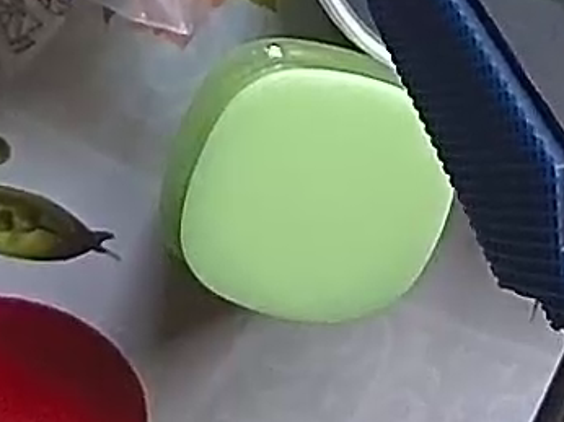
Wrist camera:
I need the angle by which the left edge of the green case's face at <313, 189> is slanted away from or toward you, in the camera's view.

6° toward

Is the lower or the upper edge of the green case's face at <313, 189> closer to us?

upper

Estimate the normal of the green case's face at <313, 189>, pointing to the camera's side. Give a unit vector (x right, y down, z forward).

[0.08, 0.23, -0.97]

